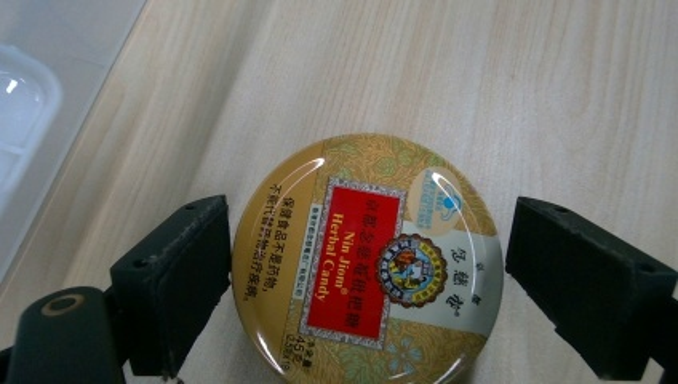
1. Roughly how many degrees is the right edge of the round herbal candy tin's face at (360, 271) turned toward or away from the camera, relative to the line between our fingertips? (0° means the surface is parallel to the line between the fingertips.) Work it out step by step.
Normal (right, down, forward): [0.00, -0.22, -0.98]
Line between the fingertips: [1.00, 0.00, 0.00]
Result: 0 deg
